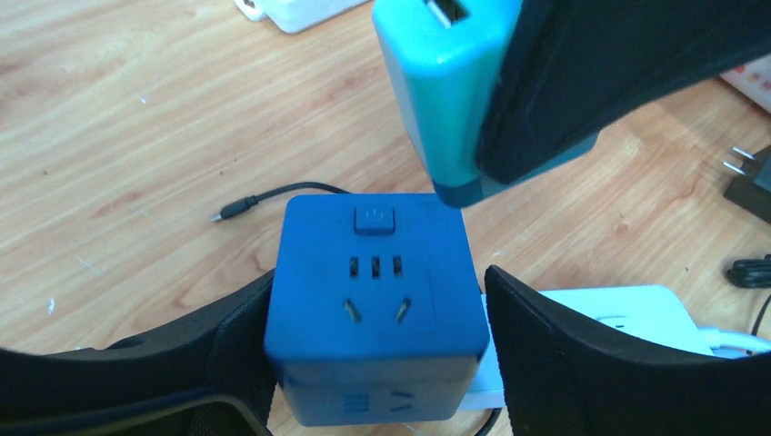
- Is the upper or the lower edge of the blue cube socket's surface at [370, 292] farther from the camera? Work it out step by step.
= Normal (right, down, forward): x=0.05, y=-0.61, z=-0.79
Result: The upper edge.
